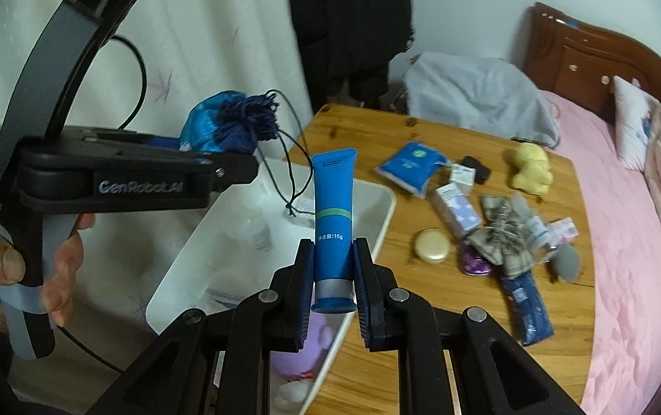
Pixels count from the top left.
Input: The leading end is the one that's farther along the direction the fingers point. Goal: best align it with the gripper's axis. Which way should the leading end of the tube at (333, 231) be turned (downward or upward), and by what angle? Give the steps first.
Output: Ends: upper (331, 149); lower (335, 313)
Axis, lower to upper (right, down, forward): x=-0.01, y=-0.83, z=0.56
Fingers: x=0.01, y=-0.36, z=0.93
Result: turn it down by 35°
